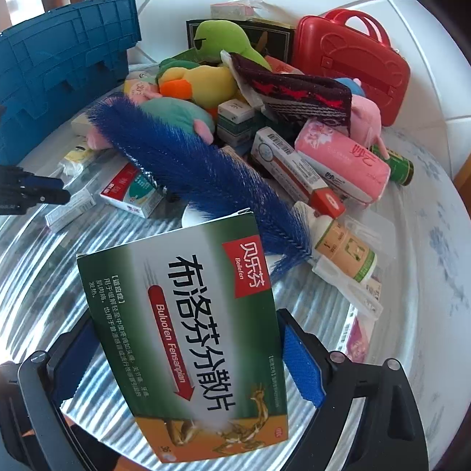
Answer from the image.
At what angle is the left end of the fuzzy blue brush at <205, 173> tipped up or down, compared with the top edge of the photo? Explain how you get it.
Ends: left <89, 110>; right <313, 252>
Result: 32 deg up.

